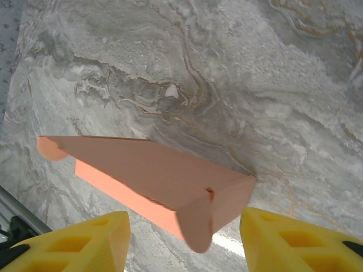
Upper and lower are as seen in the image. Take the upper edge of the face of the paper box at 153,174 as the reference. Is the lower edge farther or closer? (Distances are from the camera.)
Closer
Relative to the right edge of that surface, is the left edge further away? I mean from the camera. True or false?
False
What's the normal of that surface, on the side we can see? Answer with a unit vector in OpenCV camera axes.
x=0.22, y=-0.97, z=-0.11
